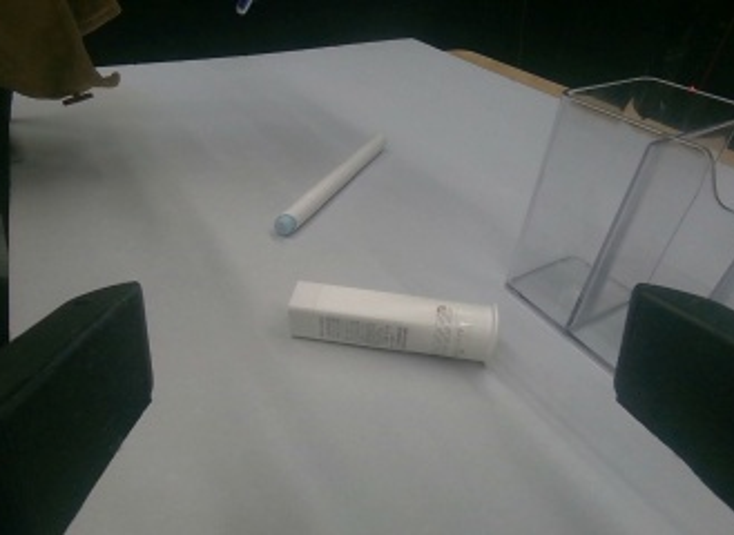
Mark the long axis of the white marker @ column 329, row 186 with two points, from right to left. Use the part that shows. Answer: column 383, row 138 and column 276, row 234
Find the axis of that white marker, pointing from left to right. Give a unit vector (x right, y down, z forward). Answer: x=0.40, y=-0.53, z=0.75
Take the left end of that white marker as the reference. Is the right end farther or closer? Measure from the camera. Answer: farther
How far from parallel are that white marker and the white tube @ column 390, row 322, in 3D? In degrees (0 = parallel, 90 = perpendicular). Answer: 76°
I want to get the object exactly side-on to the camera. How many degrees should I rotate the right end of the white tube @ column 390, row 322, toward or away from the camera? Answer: turn it away from the camera by 3°
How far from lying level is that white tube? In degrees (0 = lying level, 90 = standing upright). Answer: 4°
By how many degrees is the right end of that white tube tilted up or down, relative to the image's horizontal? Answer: down by 8°
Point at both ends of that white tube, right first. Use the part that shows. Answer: column 497, row 336 and column 288, row 308
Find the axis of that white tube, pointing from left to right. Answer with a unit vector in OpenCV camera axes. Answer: x=0.99, y=0.11, z=-0.11
